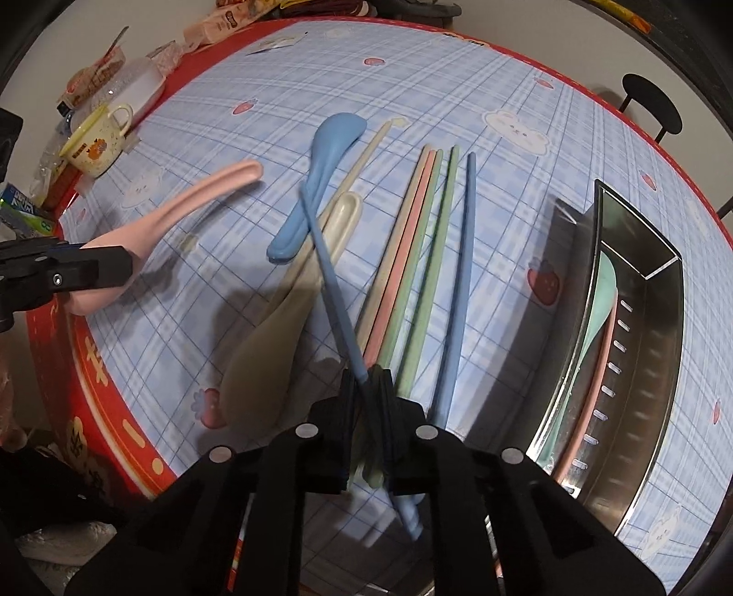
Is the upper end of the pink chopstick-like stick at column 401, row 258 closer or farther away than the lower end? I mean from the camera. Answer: Farther away.
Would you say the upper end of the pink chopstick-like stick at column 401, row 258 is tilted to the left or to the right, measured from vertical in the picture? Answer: To the right.
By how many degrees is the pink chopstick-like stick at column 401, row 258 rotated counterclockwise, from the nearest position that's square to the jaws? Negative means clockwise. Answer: -21
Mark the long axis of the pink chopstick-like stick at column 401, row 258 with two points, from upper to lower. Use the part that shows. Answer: column 433, row 150 and column 366, row 367
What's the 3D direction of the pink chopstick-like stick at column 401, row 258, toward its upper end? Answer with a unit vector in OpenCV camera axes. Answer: x=0.31, y=-0.90, z=0.30
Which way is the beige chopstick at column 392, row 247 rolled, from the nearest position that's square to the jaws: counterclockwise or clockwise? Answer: Clockwise.
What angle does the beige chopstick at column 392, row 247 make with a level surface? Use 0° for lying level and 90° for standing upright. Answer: 0°.
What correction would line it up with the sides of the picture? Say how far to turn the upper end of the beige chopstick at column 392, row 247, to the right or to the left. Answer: Turn it 19° to the left.
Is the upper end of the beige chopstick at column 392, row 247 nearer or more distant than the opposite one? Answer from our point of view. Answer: More distant.
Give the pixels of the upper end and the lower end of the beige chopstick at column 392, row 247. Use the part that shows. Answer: column 427, row 145 and column 356, row 350
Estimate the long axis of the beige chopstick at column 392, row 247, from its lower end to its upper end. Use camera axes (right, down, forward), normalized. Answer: x=0.32, y=-0.90, z=0.29
